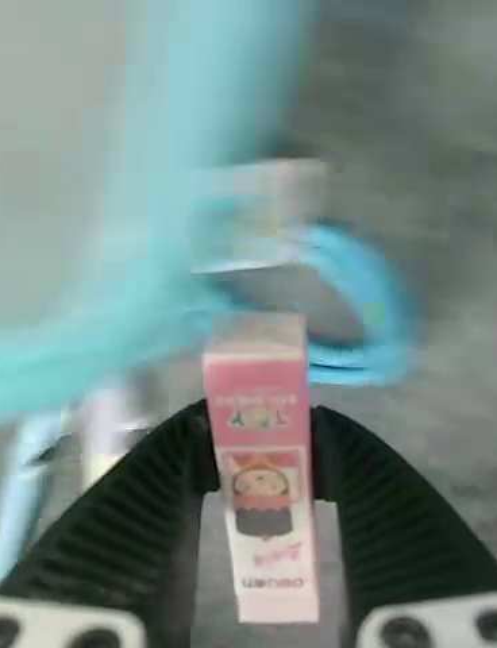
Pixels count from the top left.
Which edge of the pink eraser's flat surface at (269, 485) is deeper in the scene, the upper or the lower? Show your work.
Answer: Normal (right, down, forward): (-0.07, 0.47, -0.88)
Result: the lower edge
